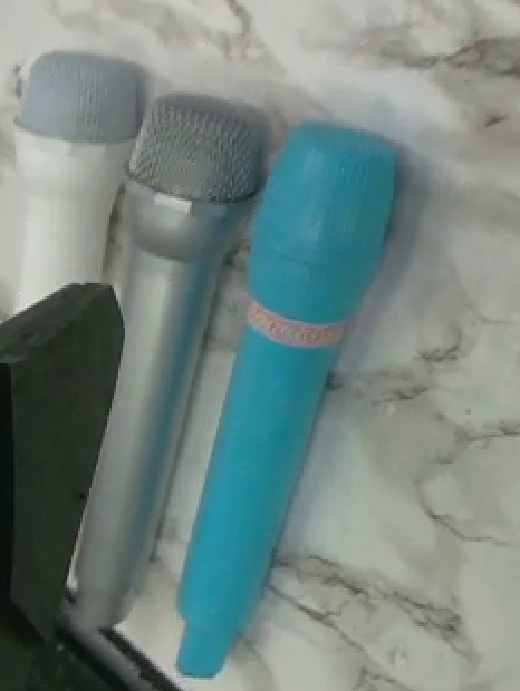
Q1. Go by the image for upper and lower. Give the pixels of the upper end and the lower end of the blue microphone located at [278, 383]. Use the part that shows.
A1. [352, 127] and [192, 676]

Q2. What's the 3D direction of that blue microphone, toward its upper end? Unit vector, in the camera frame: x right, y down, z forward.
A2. x=0.22, y=-0.83, z=-0.51

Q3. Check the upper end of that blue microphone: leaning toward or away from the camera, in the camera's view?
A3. toward

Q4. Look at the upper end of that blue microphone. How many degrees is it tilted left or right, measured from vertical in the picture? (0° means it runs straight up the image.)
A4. right by 16°

